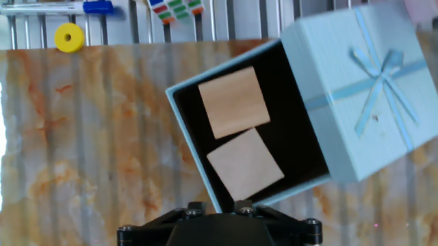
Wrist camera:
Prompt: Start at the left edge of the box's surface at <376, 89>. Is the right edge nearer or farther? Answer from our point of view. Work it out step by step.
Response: Normal (right, down, forward): (0.35, -0.17, -0.92)
Result: farther

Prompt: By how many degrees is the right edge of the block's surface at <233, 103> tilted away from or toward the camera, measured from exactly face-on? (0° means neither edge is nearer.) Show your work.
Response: Normal (right, down, forward): (-0.08, 0.01, -1.00)
Result: 2 degrees toward the camera

